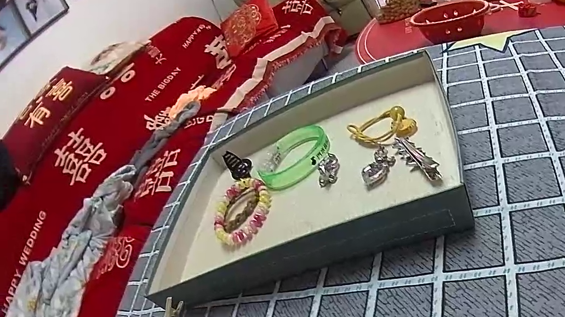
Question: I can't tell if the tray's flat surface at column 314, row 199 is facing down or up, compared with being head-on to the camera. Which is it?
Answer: Up

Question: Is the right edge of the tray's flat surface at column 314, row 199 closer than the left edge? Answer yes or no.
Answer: Yes

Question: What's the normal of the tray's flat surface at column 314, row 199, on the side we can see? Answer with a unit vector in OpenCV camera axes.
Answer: [-0.56, -0.71, -0.42]

